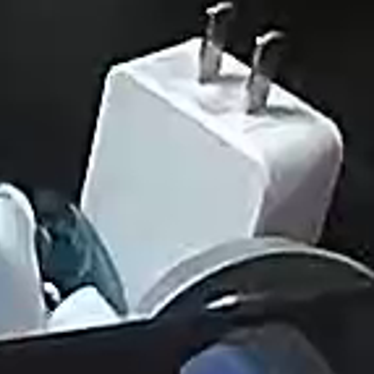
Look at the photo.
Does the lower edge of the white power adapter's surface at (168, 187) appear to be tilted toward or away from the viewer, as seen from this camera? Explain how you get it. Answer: Normal (right, down, forward): x=-0.65, y=0.25, z=-0.72
Result: Away
